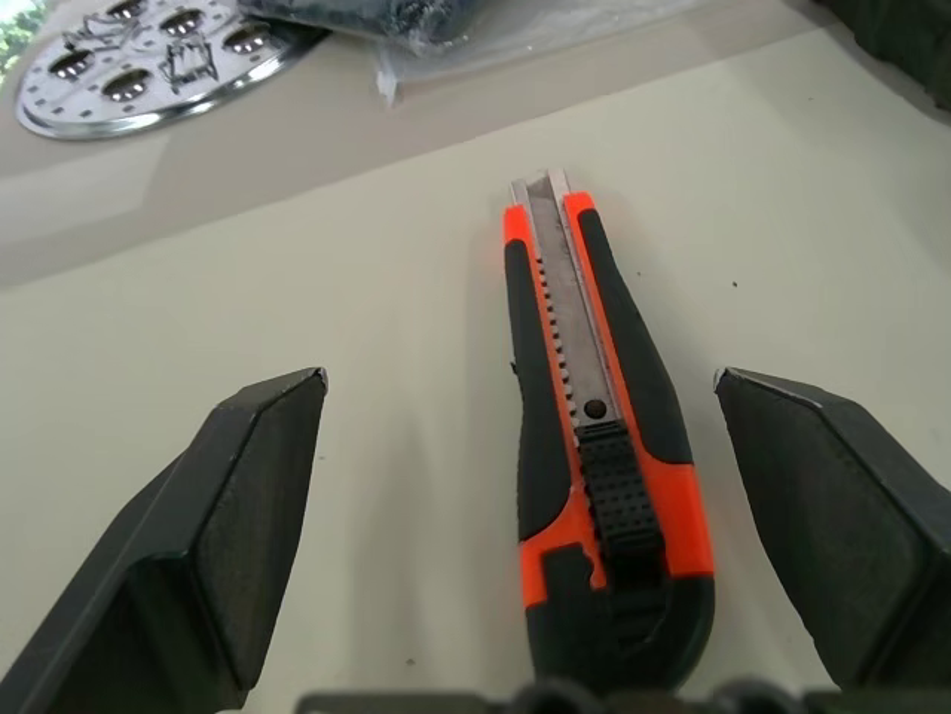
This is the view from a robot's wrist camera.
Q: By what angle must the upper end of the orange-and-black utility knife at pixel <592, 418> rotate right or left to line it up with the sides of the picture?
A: turn it right by 10°
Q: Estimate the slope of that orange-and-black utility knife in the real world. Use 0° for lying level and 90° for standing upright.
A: 2°
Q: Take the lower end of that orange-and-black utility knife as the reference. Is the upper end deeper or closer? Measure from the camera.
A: deeper
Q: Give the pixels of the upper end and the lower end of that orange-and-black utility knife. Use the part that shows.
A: <546, 172> and <640, 690>
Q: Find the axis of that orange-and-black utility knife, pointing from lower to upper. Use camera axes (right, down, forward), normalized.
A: x=-0.03, y=-0.77, z=0.64
